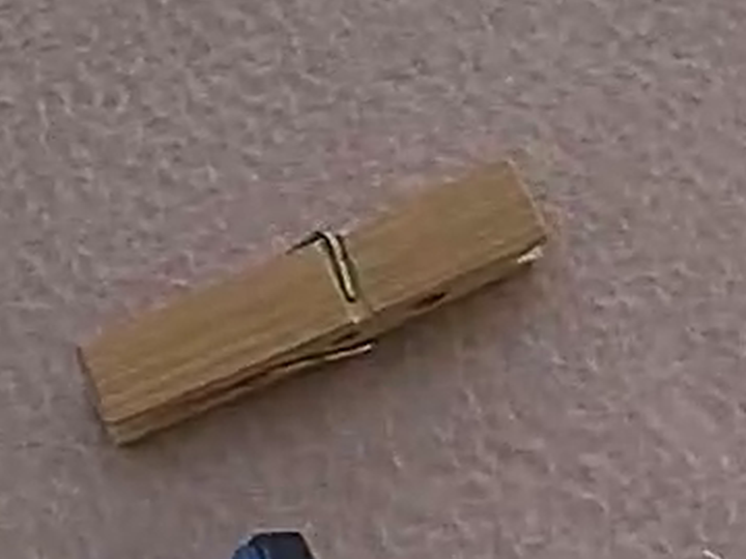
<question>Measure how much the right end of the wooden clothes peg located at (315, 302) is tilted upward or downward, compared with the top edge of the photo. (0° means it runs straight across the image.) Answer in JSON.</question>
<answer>{"direction": "up", "degrees": 24}</answer>
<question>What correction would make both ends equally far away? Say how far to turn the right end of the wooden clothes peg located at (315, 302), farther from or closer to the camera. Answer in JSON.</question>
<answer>{"turn": "closer", "degrees": 2}</answer>
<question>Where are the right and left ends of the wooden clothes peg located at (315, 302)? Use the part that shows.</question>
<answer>(536, 203) and (92, 396)</answer>
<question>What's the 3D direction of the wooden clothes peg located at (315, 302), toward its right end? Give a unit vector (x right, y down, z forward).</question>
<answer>(0.92, -0.40, 0.08)</answer>
